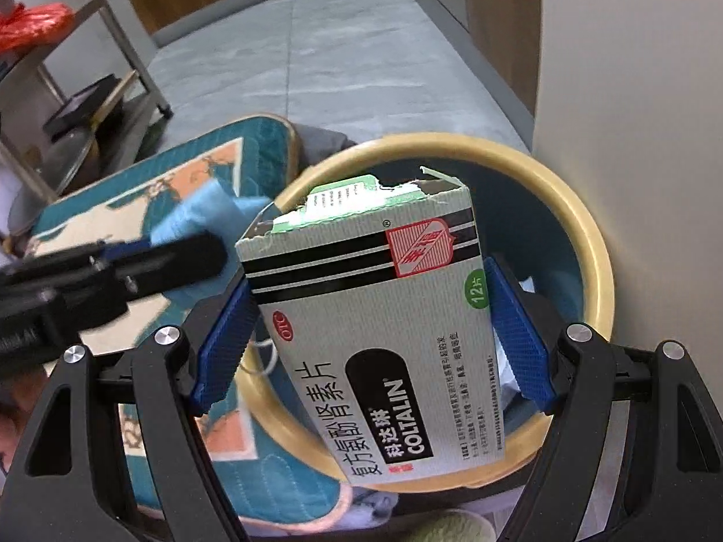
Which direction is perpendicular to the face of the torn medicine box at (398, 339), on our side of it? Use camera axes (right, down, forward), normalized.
[-0.05, 0.34, -0.94]
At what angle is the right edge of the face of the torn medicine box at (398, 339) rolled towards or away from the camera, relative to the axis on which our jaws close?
towards the camera by 1 deg
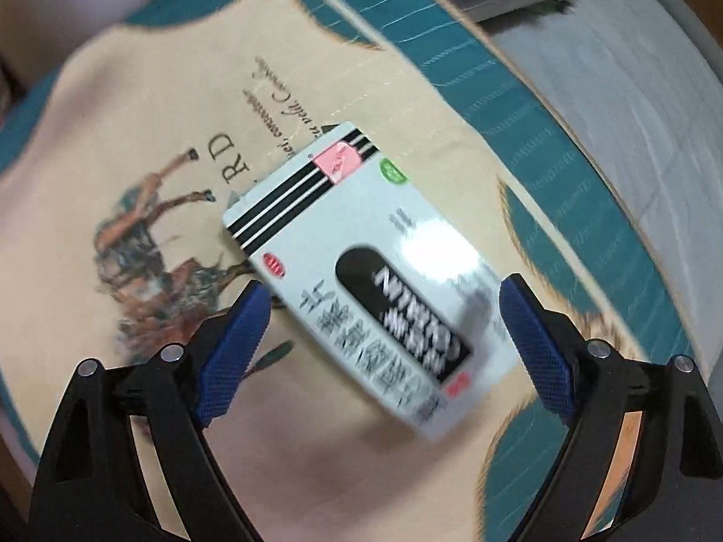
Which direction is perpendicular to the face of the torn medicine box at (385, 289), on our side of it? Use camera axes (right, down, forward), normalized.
[0.07, -0.06, -1.00]
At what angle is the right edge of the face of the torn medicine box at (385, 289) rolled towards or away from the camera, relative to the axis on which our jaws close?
away from the camera by 8 deg
